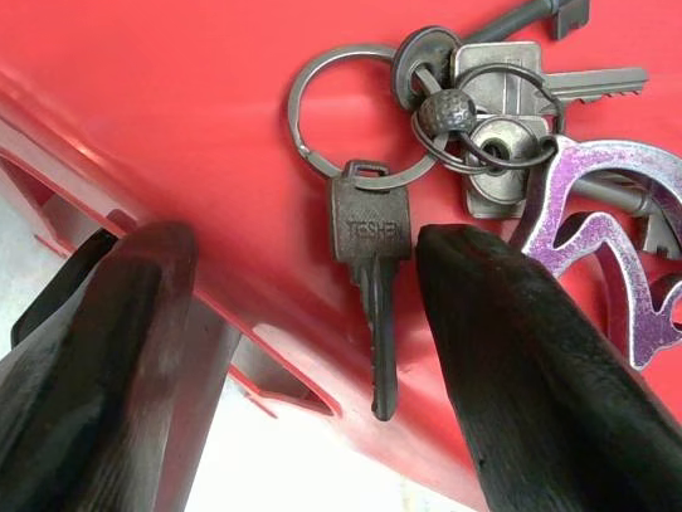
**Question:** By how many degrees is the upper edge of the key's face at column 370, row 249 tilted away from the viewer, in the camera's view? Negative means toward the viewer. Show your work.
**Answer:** Normal (right, down, forward): x=0.28, y=-0.10, z=-0.95
Result: 7

